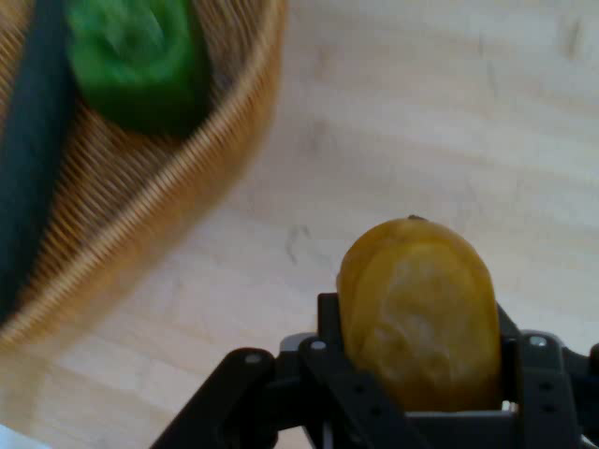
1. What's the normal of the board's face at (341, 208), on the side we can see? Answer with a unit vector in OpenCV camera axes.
x=-0.21, y=-0.23, z=-0.95
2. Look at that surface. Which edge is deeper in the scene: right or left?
Left
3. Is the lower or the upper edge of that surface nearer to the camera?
Lower
